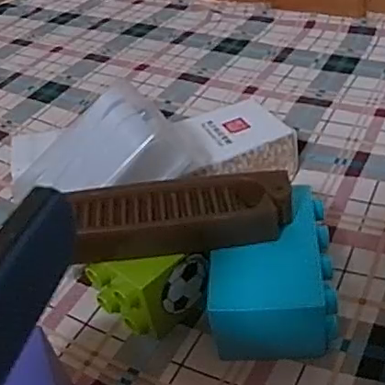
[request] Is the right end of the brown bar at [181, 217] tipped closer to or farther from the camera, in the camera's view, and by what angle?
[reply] 2 degrees closer to the camera
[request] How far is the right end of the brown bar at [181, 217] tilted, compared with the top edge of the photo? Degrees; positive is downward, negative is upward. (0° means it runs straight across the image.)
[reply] -8
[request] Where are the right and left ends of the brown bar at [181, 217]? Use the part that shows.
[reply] [294, 199] and [69, 231]
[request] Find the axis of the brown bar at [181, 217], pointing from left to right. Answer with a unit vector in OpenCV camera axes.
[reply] (0.99, -0.15, 0.00)
